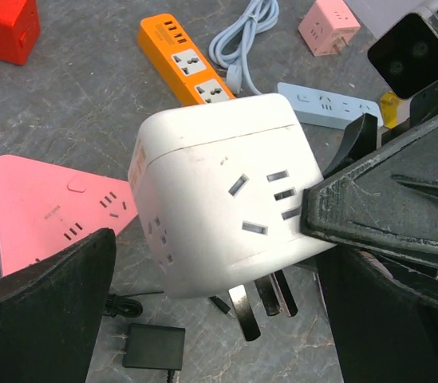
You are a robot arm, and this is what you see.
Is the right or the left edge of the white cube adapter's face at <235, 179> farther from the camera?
the right edge

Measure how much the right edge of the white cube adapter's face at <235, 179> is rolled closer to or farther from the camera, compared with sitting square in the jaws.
farther from the camera by 16°

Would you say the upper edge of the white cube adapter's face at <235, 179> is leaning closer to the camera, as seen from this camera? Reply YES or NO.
NO

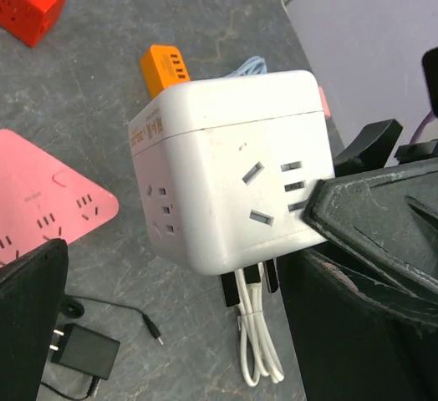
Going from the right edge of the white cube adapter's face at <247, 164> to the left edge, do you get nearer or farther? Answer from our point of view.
nearer

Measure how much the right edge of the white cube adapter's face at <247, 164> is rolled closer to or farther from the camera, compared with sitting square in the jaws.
farther from the camera by 15°

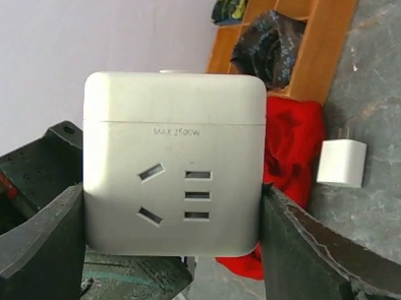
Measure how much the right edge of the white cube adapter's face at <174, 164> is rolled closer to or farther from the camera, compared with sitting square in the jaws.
farther from the camera by 2°

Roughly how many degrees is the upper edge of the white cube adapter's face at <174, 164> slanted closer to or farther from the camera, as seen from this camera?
closer to the camera by 8°

